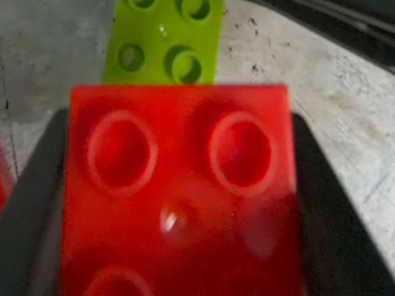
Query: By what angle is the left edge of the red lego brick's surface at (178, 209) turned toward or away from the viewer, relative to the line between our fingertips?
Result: 3 deg toward the viewer
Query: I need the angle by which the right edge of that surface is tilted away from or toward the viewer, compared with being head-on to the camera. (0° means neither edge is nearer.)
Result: 3 deg away from the viewer
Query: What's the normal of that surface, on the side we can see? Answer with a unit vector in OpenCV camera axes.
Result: x=0.08, y=0.06, z=-0.99
